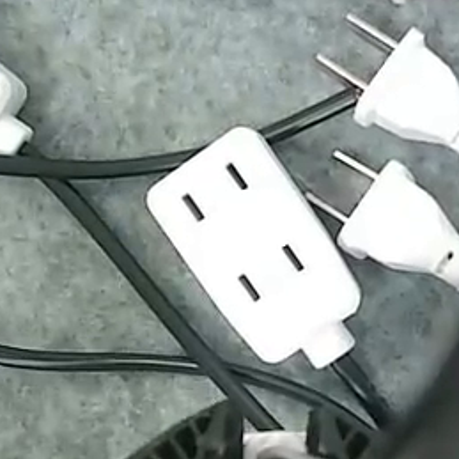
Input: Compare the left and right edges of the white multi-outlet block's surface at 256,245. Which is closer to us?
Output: Right
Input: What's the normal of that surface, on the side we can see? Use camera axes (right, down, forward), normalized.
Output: x=-0.17, y=0.05, z=-0.98
